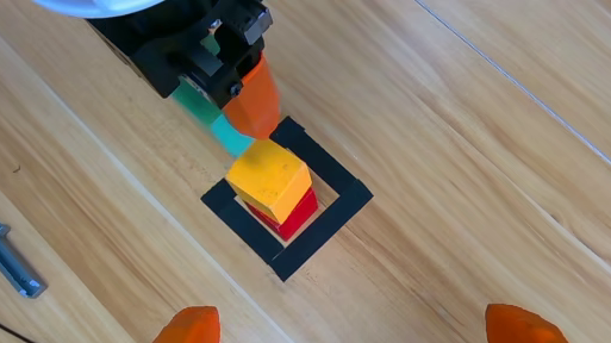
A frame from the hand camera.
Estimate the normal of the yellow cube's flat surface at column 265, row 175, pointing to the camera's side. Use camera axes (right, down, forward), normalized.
x=-0.10, y=-0.39, z=-0.92

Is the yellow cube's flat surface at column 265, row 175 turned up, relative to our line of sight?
yes

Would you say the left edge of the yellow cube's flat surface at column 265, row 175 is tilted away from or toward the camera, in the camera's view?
away

